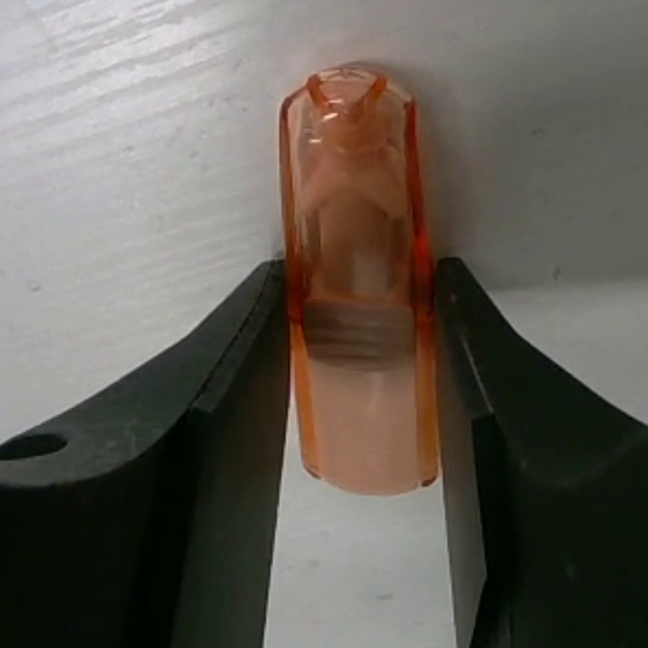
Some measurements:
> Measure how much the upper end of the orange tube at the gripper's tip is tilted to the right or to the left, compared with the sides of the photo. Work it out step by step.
Ends: upper [347, 68]; lower [376, 495]
Result: 4 degrees left
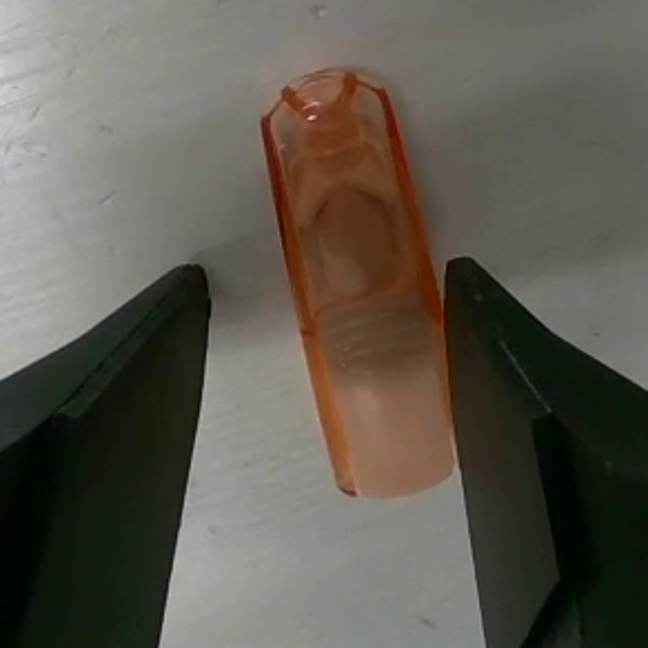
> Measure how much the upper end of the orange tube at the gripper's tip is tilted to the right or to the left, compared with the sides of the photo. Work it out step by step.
Ends: upper [318, 72]; lower [405, 494]
Result: 12 degrees left
